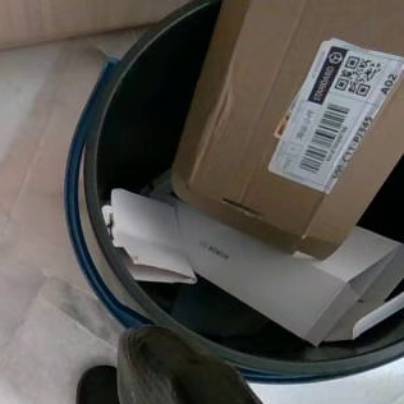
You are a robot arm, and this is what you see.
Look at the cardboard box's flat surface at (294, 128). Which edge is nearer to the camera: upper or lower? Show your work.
Normal (right, down, forward): x=-0.36, y=0.47, z=-0.81
Result: Upper
